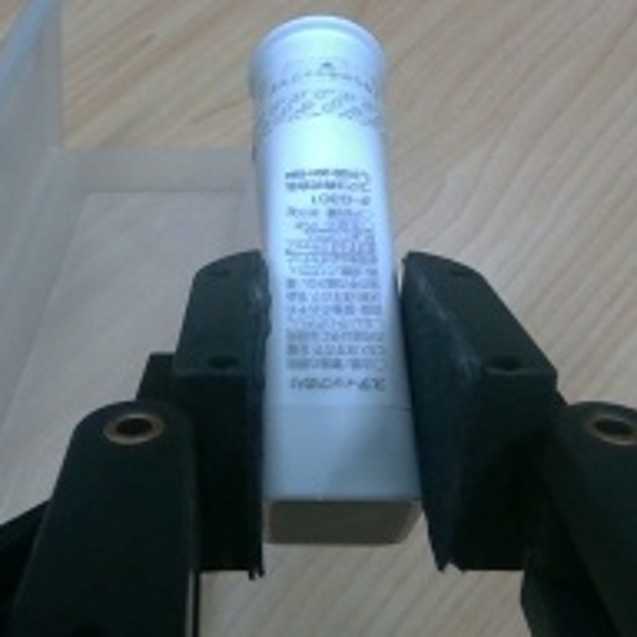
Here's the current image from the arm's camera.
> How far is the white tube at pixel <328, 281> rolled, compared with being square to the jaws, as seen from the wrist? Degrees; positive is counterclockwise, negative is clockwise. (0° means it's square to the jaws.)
1
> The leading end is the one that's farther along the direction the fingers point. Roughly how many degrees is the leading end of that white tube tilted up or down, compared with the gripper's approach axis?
up by 47 degrees
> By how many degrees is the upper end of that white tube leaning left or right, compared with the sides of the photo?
left by 3 degrees
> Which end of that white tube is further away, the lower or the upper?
the upper end
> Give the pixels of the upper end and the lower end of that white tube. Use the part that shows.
<313, 17> and <342, 543>
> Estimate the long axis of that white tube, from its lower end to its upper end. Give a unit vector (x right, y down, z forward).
(-0.04, -0.92, 0.40)
